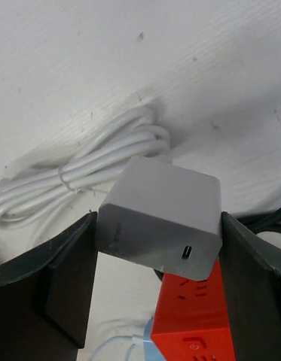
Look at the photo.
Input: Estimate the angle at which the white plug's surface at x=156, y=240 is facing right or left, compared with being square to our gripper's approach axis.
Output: 8° left
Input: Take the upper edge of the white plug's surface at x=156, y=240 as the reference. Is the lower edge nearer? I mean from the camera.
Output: no
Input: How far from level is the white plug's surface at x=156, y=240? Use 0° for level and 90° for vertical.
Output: 9°
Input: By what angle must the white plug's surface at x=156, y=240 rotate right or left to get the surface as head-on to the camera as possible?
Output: turn it 9° right
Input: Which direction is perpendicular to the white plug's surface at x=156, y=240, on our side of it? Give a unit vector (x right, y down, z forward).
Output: [-0.18, 0.40, -0.90]
